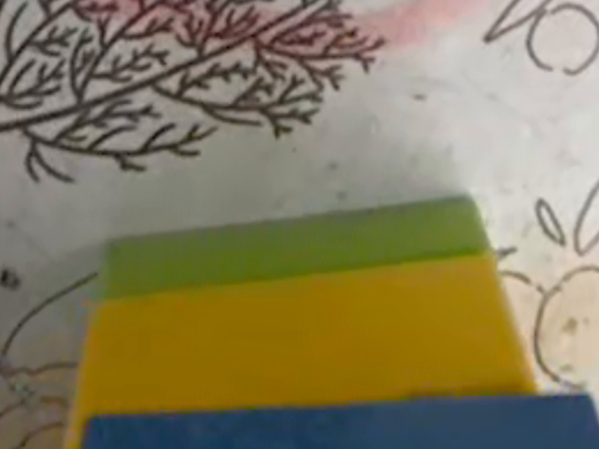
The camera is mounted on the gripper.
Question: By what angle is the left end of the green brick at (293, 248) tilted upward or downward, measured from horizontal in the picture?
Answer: down by 7 deg

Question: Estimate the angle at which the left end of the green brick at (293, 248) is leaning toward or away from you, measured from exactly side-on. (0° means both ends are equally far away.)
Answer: toward by 1 deg

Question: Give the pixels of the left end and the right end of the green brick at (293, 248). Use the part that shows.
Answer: (98, 272) and (486, 223)

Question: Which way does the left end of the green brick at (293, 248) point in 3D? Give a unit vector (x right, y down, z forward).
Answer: (-0.99, 0.11, -0.02)

